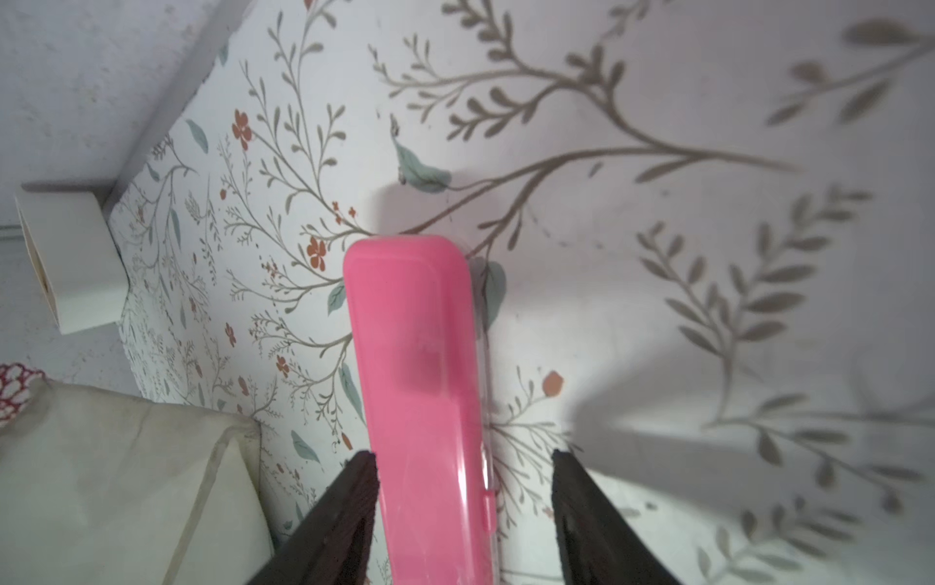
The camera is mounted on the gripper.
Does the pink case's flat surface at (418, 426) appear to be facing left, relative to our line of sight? Yes
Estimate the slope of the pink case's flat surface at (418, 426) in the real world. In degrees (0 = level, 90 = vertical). 2 deg
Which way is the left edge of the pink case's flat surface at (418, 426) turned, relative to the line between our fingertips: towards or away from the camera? Away from the camera
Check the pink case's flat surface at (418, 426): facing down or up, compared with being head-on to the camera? Down
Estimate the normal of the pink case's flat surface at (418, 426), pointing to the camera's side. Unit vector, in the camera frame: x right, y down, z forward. x=-0.53, y=0.25, z=-0.81
